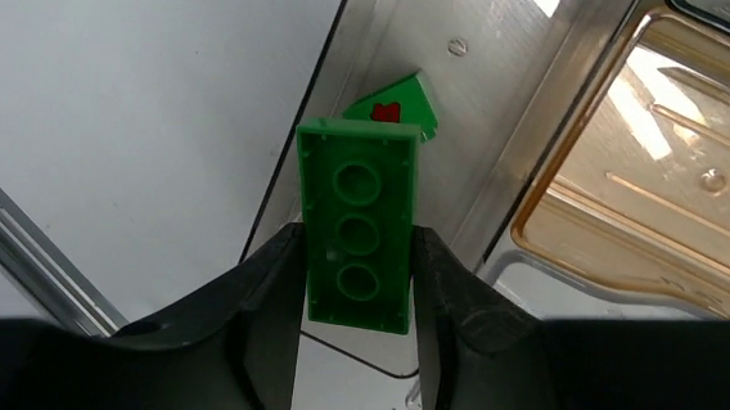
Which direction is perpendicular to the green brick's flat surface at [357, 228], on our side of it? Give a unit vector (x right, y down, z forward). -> x=-0.15, y=0.39, z=-0.91
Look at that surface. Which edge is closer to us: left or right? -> Right
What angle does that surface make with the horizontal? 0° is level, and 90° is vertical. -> 3°
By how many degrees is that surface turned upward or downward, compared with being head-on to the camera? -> Down by 26°
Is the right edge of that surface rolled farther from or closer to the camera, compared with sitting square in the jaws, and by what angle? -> Closer by 7°
